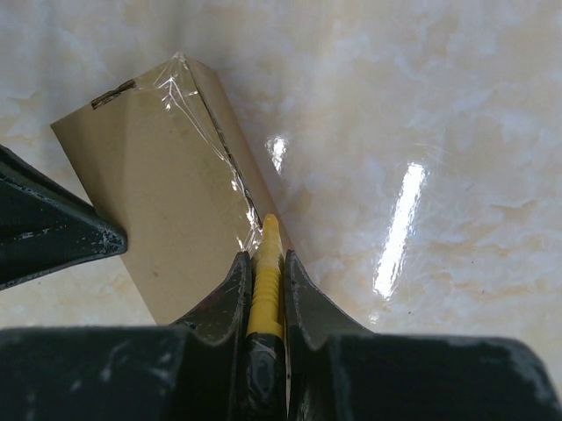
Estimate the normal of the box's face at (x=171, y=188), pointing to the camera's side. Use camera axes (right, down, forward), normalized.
x=-0.14, y=0.22, z=-0.96
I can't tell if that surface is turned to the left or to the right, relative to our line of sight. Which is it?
to the left
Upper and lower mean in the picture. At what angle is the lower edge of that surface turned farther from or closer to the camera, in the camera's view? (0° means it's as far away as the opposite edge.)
11° farther from the camera
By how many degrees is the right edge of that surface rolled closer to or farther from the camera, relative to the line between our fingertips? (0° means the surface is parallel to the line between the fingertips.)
9° closer to the camera
